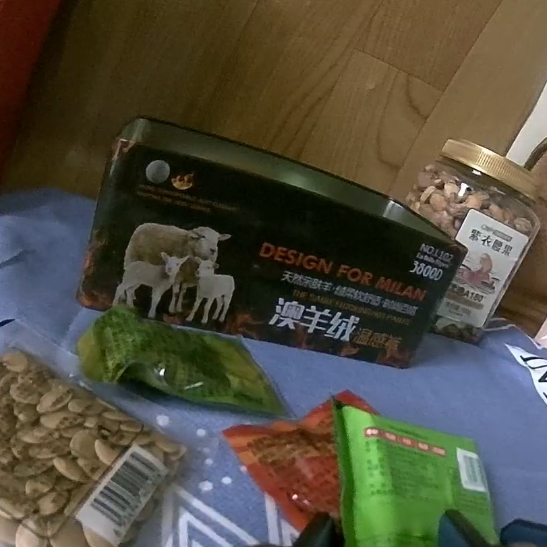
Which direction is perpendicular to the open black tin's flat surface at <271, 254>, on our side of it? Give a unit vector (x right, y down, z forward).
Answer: (0.19, 0.38, -0.90)
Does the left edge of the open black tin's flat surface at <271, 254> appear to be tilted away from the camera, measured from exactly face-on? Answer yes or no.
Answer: no
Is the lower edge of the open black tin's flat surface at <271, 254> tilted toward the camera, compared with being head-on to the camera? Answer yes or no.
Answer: no
